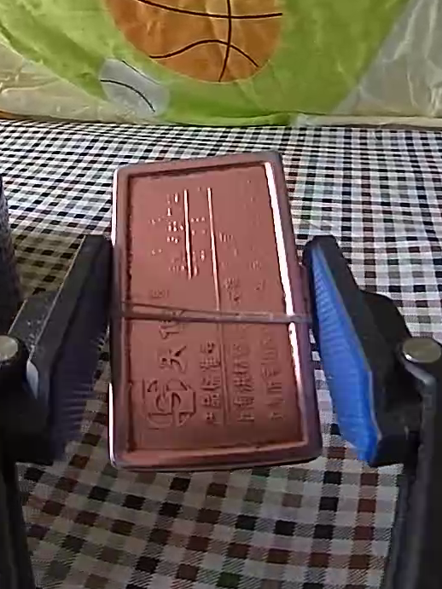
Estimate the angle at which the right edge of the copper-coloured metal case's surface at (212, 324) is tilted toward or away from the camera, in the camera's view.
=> 4° toward
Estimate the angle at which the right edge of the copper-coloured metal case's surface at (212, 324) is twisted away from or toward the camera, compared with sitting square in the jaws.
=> 5° toward
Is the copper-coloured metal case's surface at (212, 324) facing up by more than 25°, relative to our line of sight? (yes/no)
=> No
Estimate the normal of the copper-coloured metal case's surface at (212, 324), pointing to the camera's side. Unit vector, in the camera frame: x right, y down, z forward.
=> (-0.06, -0.33, -0.94)
